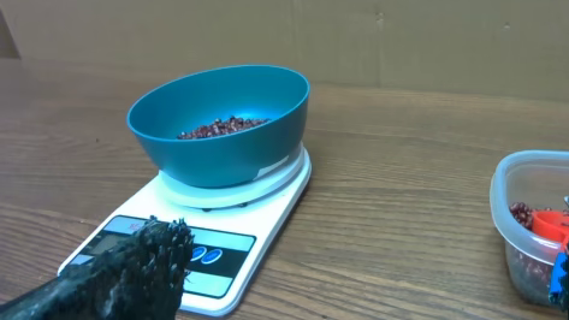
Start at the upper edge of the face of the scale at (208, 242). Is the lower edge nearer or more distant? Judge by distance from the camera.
nearer

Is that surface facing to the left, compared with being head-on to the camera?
yep

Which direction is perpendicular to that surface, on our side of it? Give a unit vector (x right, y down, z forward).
x=-0.17, y=-0.78, z=-0.61

